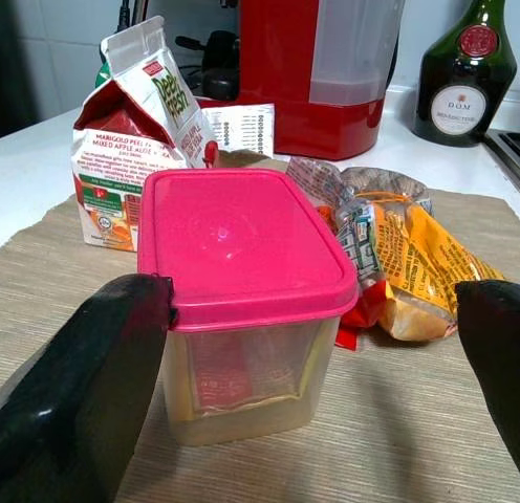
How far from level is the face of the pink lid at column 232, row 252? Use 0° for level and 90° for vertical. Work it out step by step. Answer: Normal (right, down, forward): x=0.04, y=-0.84, z=-0.55
Up: x=0.05, y=-0.85, z=-0.52
Result: 2°
